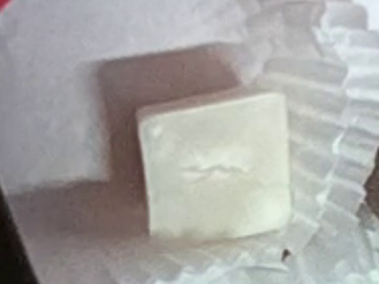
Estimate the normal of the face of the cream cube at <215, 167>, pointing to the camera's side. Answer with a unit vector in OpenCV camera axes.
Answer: [0.30, 0.25, -0.92]
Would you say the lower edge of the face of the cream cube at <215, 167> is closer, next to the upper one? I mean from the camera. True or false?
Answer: False
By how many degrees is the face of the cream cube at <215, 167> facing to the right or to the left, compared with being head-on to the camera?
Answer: 21 degrees right
